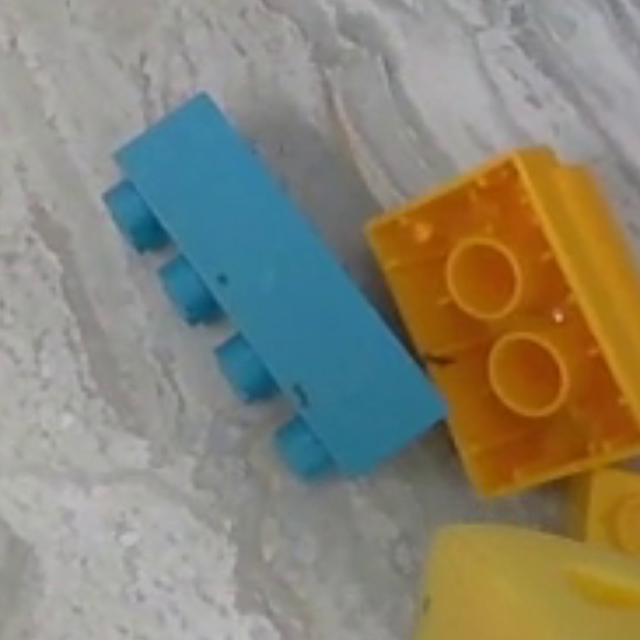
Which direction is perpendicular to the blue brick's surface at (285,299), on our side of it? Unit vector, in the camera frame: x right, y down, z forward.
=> [0.04, -0.11, -0.99]
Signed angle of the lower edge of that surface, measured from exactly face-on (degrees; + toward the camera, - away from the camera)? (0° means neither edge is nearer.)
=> 7
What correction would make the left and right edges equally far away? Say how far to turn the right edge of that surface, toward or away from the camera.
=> turn it toward the camera by 1 degree
